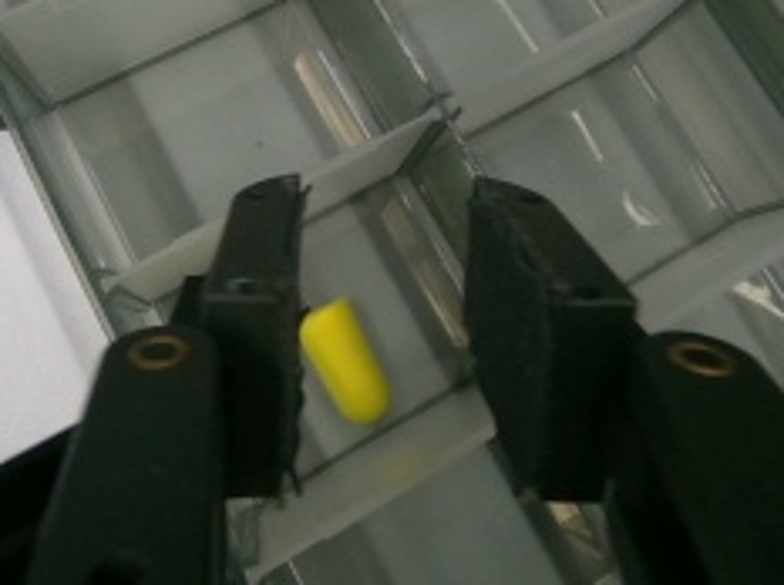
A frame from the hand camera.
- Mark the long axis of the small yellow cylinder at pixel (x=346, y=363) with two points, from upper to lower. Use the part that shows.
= (x=318, y=308) and (x=374, y=420)
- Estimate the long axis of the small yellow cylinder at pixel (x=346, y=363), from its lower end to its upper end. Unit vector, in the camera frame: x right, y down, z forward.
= [-0.41, -0.86, -0.31]
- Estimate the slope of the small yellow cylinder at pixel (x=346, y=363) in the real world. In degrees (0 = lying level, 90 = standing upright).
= 17 degrees.
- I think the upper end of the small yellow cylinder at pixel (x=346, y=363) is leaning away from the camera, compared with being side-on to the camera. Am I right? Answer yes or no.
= No.
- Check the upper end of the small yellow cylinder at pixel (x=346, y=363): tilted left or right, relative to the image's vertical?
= Left.
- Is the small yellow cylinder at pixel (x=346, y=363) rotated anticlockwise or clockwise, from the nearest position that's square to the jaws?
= Anticlockwise.
